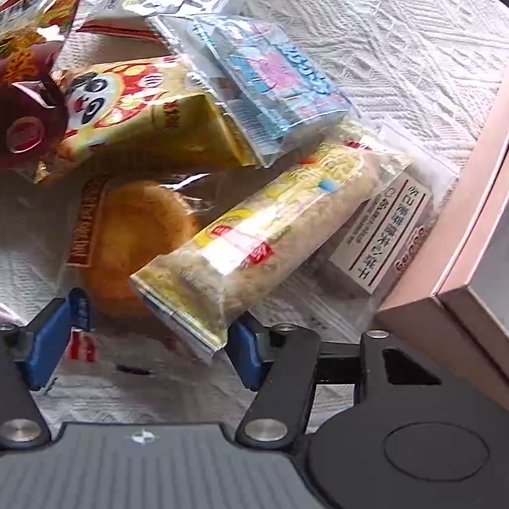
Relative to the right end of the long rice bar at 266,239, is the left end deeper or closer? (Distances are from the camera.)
closer
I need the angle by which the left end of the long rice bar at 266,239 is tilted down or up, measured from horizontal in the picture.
down by 39 degrees
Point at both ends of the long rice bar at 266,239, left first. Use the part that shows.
158,323 and 369,151
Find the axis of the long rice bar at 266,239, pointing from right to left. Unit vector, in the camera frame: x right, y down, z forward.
[-0.69, 0.55, -0.47]
